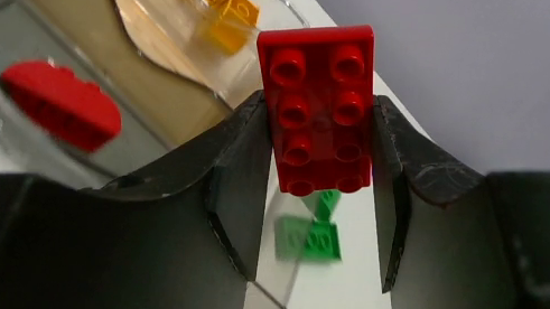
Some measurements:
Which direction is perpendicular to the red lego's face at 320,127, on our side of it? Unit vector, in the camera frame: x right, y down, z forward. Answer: [-0.05, 0.69, -0.72]
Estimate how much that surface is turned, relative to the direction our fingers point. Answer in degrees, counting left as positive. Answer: -4
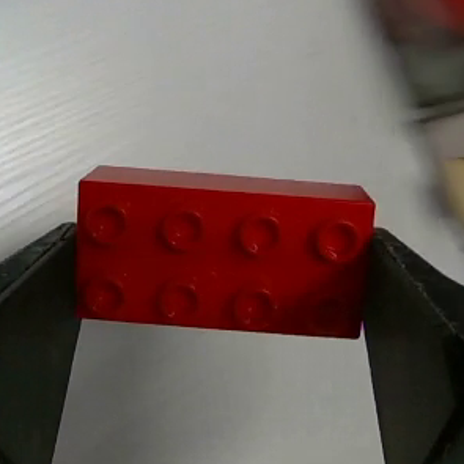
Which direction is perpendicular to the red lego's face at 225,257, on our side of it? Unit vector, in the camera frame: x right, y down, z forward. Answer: [-0.03, 0.29, -0.96]
